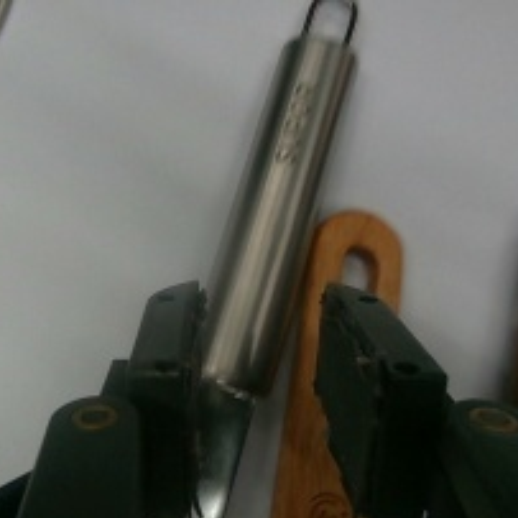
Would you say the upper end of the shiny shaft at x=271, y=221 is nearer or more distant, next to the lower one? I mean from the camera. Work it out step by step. Ends: upper x=322, y=37; lower x=226, y=386
Axis, lower to upper (right, down, forward): x=0.25, y=-0.92, z=0.31
Result: more distant
